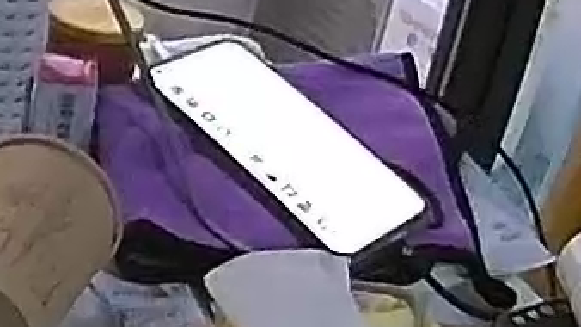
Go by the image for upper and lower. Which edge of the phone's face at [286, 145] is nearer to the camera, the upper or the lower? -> lower
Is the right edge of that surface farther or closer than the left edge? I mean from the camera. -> farther
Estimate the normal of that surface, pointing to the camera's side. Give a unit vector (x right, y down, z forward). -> (0.21, -0.75, -0.62)
